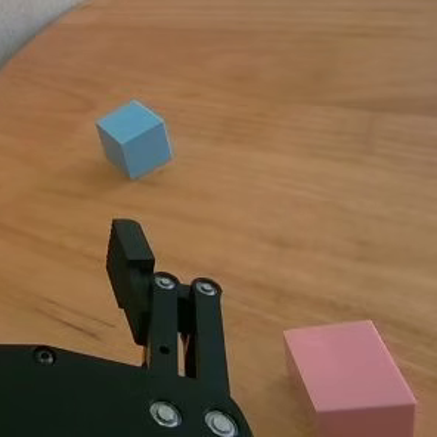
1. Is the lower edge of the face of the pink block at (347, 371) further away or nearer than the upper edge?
nearer
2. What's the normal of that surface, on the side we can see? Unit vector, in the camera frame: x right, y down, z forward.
x=-0.08, y=-0.62, z=-0.78
